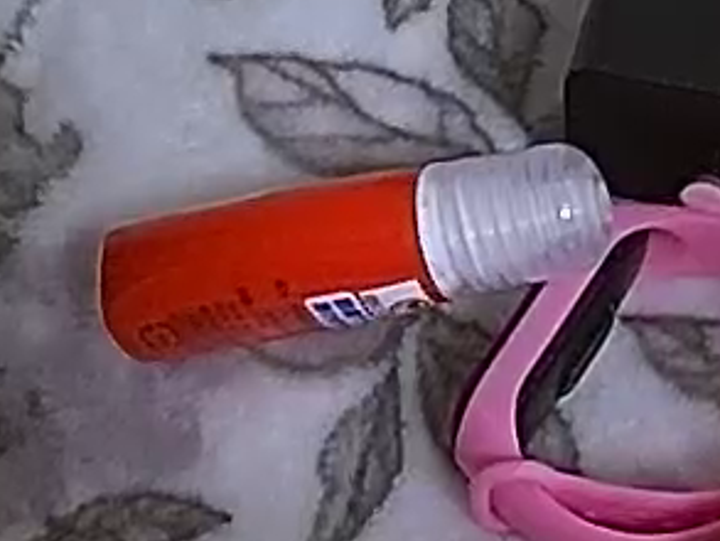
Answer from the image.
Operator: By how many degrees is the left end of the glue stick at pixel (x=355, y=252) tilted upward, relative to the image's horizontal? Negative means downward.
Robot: -13
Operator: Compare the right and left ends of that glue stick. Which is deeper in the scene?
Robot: left
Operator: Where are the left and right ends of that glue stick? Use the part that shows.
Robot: (x=100, y=311) and (x=610, y=197)
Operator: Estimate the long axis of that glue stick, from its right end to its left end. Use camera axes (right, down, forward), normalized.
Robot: x=-0.94, y=0.21, z=0.27
